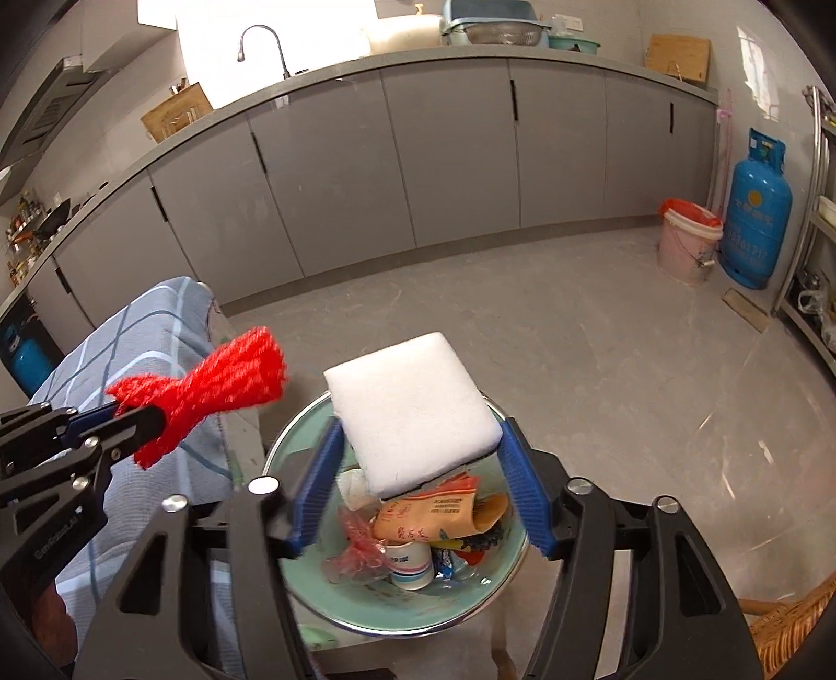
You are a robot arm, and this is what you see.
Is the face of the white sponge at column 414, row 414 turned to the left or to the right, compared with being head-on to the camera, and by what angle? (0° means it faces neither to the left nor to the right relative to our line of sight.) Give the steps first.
Normal (right, down, forward): x=-0.04, y=-0.61, z=-0.79
Result: 3 degrees to the left
